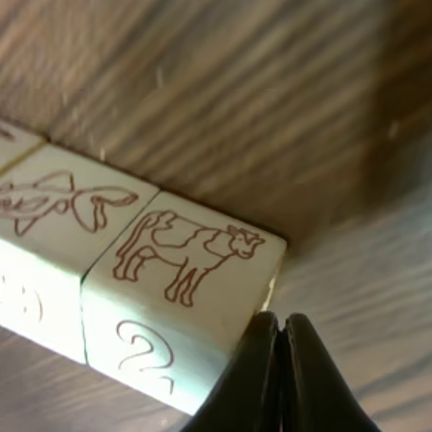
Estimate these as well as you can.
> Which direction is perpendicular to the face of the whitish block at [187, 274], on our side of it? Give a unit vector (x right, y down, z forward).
[0.09, -0.65, -0.76]
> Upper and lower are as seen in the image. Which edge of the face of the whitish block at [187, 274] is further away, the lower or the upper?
Upper.
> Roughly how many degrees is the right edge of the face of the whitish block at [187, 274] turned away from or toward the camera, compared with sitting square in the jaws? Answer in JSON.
{"direction": "away", "degrees": 10}
